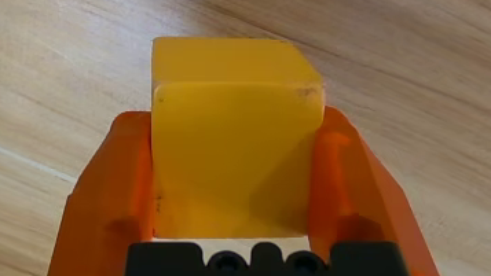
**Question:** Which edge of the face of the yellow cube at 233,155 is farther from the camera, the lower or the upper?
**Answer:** The lower edge

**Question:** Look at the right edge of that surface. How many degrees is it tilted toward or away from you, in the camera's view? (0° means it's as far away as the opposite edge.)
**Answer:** 6° away from me

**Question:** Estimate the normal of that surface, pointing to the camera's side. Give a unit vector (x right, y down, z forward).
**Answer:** (0.11, 0.44, -0.89)

